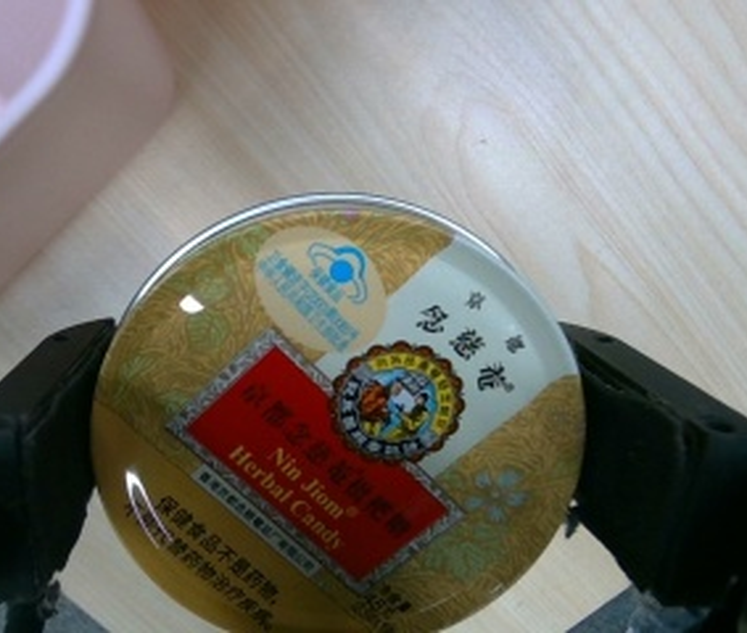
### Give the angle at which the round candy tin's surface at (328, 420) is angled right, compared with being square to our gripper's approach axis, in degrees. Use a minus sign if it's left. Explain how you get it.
Normal (right, down, forward): (0.14, 0.21, -0.97)
Fingers: (-0.17, -0.31, 0.94)
Result: -2

